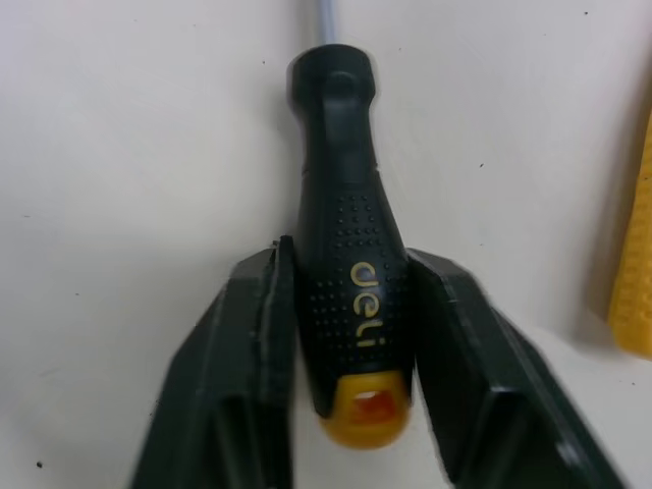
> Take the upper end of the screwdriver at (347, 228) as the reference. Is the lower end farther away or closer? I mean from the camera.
closer
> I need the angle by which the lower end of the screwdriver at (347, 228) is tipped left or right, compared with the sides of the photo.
right by 6 deg
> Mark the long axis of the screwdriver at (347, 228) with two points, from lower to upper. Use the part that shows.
(371, 448) and (322, 0)
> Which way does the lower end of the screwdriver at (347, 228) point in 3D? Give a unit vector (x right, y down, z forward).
(0.09, 0.97, -0.23)
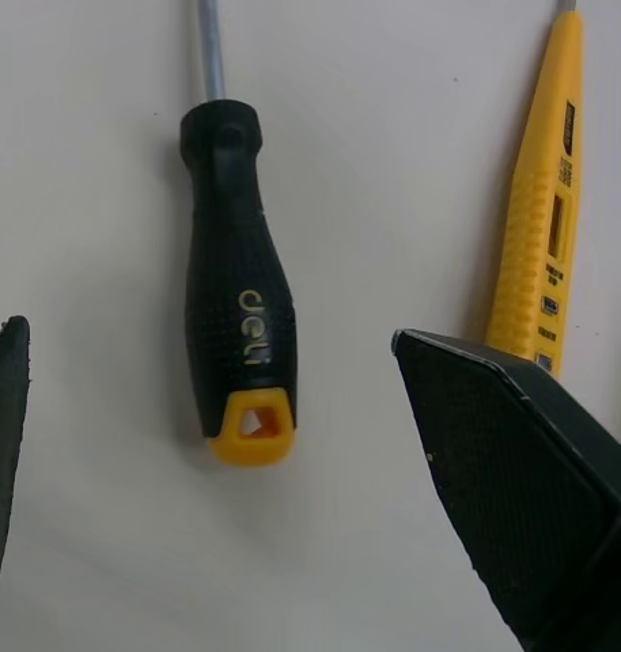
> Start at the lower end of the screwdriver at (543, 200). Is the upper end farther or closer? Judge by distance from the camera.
farther
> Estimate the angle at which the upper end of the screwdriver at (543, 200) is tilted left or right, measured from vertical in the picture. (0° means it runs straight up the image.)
right by 8 deg
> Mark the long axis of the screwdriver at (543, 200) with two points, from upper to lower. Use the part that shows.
(572, 1) and (519, 370)
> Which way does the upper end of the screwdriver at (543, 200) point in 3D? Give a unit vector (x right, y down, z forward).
(0.23, -0.93, 0.30)
